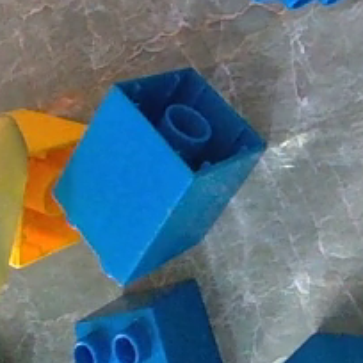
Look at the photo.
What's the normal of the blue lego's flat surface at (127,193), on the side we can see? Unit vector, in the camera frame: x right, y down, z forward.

(-0.62, 0.24, -0.75)

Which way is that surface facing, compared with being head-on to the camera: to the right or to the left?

Left

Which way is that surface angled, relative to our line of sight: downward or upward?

Down

